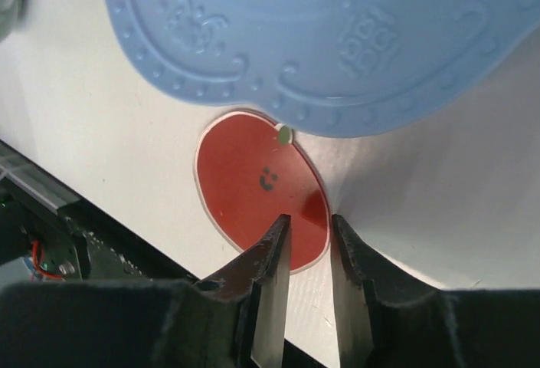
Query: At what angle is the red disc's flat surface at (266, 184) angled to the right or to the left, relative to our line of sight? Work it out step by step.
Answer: Normal (right, down, forward): [-0.59, 0.34, -0.73]
Result: 39 deg left.
